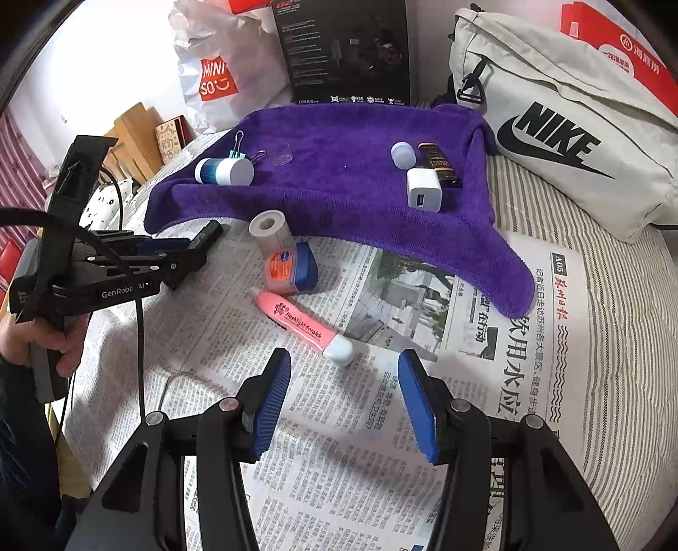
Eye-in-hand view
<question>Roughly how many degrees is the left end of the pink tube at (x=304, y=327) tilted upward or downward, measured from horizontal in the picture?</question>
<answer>33° upward.</answer>
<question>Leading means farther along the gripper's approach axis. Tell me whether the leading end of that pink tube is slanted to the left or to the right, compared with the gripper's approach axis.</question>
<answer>To the left.</answer>
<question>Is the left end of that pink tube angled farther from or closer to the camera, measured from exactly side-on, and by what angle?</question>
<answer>28° farther from the camera.</answer>
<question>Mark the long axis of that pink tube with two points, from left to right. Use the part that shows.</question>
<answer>(x=256, y=293) and (x=353, y=358)</answer>
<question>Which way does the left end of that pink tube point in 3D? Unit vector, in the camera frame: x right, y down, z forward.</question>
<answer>[-0.80, -0.41, 0.43]</answer>
